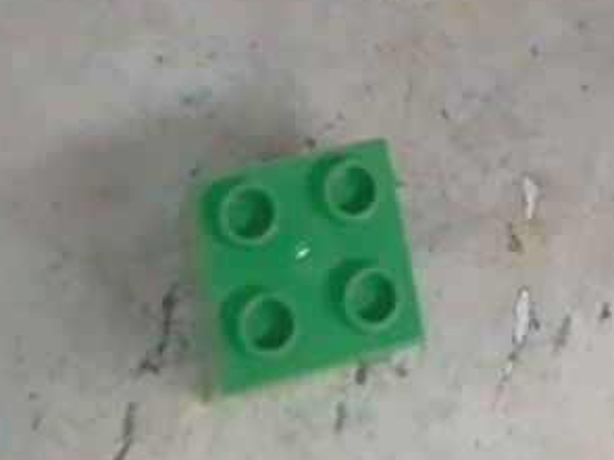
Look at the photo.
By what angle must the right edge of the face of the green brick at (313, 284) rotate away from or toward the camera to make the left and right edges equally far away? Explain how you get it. Normal (right, down, forward): x=0.12, y=-0.08, z=-0.99
Result: turn it 7° toward the camera
